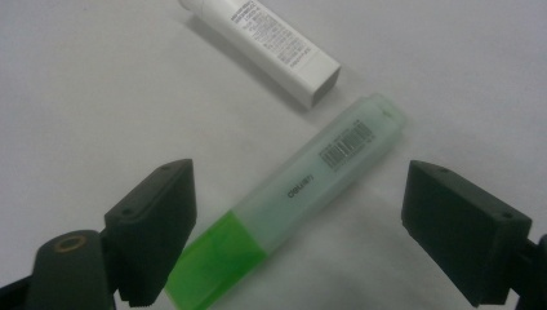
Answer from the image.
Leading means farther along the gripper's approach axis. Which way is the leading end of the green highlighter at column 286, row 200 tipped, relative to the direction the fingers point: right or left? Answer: Right
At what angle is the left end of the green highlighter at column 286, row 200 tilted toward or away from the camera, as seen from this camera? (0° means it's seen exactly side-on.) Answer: Toward by 2°
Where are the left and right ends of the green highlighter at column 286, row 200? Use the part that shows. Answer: column 172, row 301 and column 394, row 105
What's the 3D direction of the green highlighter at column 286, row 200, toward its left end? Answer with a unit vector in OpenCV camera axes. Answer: [-0.76, 0.65, -0.10]
